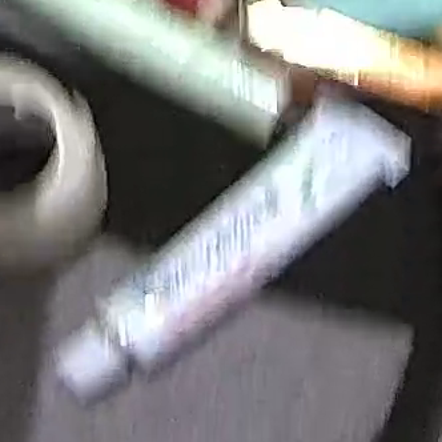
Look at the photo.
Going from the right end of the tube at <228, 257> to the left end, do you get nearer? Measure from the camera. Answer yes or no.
Yes.
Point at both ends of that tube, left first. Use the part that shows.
<68, 386> and <377, 113>
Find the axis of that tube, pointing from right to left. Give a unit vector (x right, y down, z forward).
x=-0.70, y=0.67, z=-0.26
